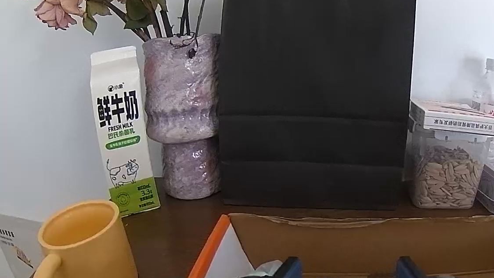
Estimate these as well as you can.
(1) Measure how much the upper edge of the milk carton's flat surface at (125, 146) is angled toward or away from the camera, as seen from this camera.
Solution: toward by 12°
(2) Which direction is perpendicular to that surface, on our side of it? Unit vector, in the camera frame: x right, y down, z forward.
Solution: [0.40, 0.20, -0.90]
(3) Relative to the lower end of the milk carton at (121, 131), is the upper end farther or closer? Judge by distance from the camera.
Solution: closer
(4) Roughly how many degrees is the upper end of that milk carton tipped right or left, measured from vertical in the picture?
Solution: left by 8°
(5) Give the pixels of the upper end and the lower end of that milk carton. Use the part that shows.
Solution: (115, 48) and (137, 213)
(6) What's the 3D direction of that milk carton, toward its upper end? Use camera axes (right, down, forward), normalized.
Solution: [-0.08, -0.97, -0.23]
